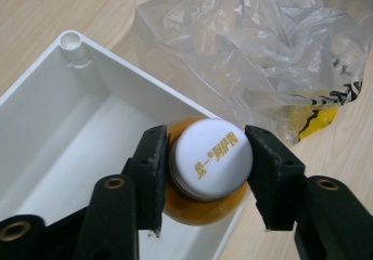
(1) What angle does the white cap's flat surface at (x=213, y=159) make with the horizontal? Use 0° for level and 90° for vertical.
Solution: 6 degrees
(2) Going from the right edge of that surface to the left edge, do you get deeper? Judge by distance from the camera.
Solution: No
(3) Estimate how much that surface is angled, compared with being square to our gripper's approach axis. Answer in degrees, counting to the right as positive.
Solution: 13
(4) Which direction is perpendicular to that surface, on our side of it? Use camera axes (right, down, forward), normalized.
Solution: [0.19, -0.24, -0.95]
